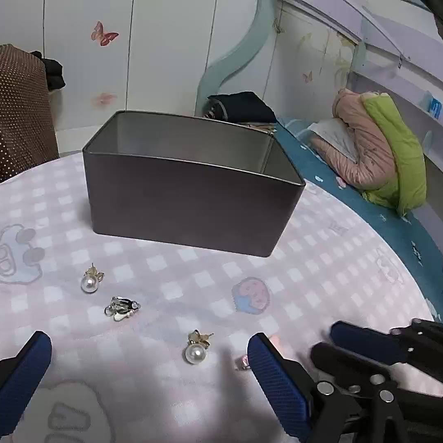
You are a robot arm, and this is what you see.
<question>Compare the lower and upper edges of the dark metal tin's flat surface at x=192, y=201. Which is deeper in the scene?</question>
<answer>the lower edge</answer>
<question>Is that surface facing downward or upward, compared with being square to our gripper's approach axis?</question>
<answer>downward</answer>
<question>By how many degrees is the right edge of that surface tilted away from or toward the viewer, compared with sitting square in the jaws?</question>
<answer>8° toward the viewer</answer>
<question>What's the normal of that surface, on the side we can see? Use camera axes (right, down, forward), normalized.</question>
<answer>(0.06, 0.64, -0.76)</answer>
